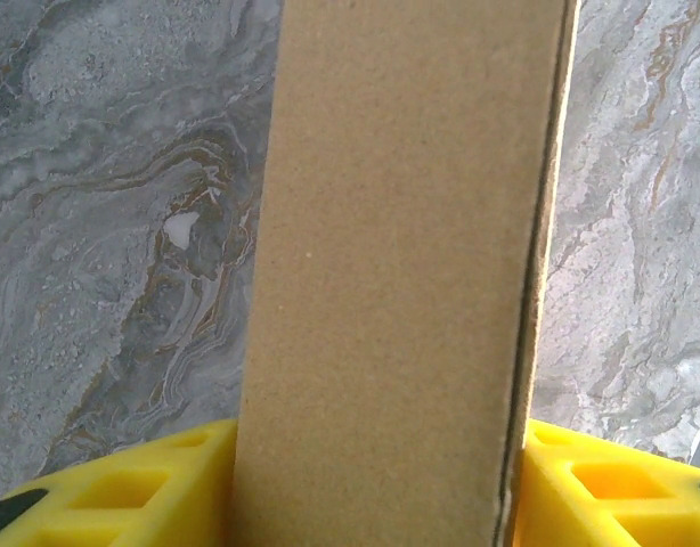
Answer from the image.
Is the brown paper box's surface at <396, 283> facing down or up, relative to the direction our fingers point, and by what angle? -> 25 degrees up.
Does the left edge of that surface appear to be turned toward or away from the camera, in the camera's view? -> Away from the camera.
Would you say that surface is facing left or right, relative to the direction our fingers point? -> Left.
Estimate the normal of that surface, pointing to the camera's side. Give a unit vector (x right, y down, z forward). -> (-0.33, 0.00, -0.94)
